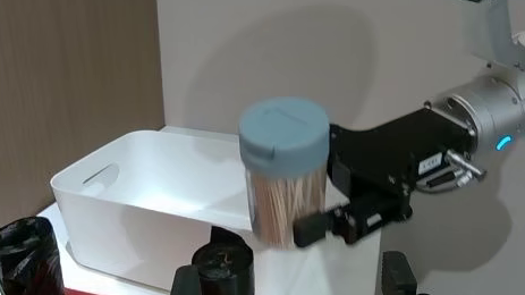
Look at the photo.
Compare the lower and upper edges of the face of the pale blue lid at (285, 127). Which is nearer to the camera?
Lower.
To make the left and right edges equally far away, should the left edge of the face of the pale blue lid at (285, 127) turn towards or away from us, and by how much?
Turn it 1 degree towards us.
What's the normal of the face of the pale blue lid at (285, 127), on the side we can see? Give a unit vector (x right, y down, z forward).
(-0.04, -0.75, -0.66)
